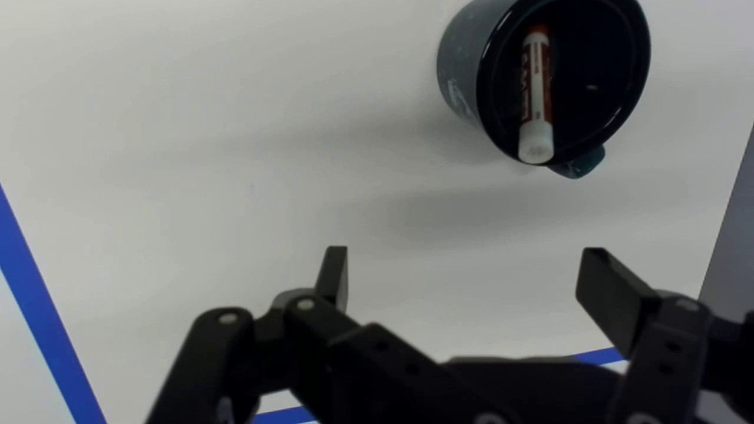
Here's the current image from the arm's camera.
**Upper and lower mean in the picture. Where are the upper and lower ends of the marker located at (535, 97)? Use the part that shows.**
(535, 25) and (536, 164)

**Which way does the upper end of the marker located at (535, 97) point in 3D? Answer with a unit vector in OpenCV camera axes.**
(0.16, -0.88, 0.45)

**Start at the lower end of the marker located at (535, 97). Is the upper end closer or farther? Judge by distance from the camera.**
farther

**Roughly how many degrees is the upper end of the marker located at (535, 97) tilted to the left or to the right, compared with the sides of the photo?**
0 degrees

